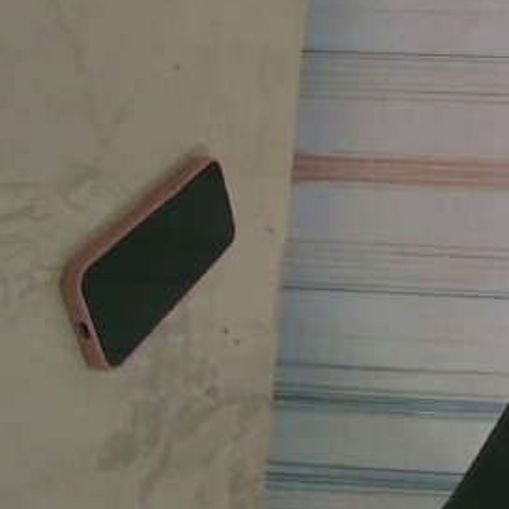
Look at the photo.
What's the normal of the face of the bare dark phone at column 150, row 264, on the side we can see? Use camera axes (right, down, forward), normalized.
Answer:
x=0.88, y=0.08, z=-0.46
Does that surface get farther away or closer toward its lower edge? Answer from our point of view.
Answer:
Farther away.
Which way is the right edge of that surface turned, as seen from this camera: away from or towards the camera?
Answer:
Away.
